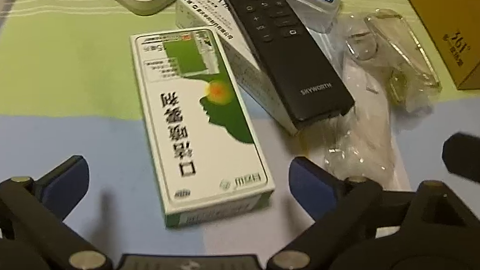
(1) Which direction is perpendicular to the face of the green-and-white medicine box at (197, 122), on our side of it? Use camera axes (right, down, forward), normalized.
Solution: [0.20, -0.47, -0.86]
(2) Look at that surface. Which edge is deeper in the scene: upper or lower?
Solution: Upper
